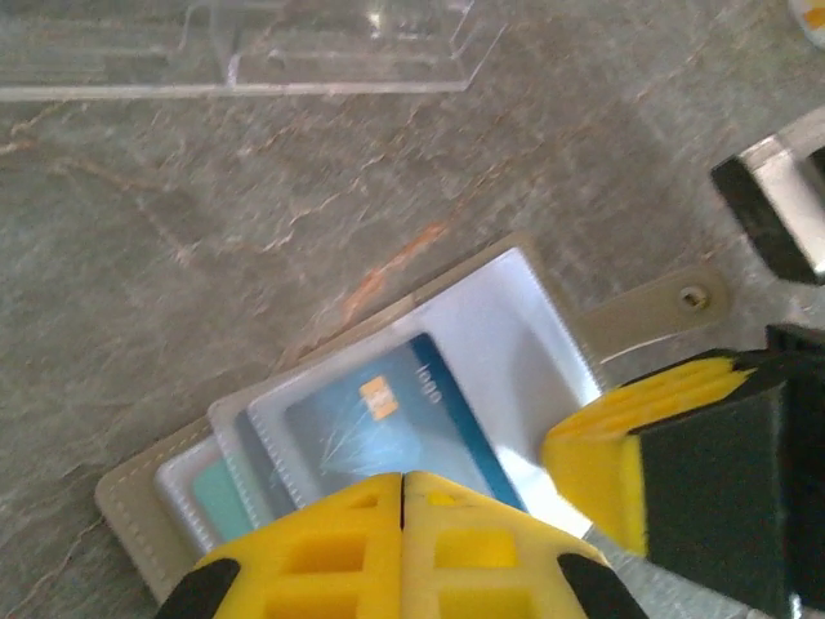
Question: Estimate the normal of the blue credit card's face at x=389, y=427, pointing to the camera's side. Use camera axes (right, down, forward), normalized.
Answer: (0.46, -0.29, -0.84)

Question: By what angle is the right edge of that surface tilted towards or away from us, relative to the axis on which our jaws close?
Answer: Away from us by 29°

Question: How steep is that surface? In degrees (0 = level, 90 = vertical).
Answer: 2°

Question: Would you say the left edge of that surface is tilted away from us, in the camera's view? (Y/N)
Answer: N

